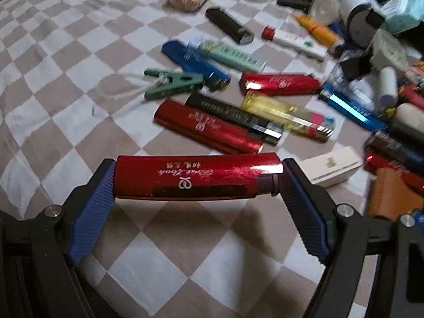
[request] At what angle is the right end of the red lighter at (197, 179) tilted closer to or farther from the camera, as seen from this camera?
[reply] 0 degrees
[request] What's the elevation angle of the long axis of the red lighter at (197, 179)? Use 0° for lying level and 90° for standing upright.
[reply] 3 degrees
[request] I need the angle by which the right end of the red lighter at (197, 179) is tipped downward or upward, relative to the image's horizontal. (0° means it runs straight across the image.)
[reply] 1 degree up
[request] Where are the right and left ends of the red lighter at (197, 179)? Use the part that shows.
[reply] (283, 174) and (111, 176)
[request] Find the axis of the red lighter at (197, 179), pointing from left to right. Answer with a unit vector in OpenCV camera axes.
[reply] (1.00, -0.02, 0.07)
